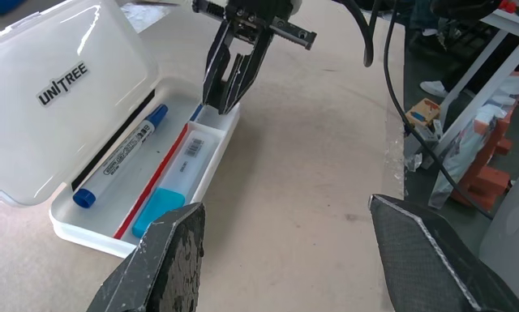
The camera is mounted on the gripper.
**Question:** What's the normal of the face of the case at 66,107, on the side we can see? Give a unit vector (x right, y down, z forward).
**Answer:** (0.85, -0.31, -0.42)

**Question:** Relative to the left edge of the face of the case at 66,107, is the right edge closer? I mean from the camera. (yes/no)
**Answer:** No.

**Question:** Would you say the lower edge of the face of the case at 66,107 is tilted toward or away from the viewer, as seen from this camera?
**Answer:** Toward the viewer.

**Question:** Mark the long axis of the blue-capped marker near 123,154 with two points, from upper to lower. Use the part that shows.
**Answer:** 166,106 and 78,205

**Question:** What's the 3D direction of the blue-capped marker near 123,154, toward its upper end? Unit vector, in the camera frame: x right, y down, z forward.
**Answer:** (0.23, -0.59, 0.77)

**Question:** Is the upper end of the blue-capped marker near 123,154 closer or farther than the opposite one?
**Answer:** Farther.

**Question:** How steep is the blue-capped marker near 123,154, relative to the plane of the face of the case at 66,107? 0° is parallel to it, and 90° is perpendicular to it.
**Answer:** 3 degrees.

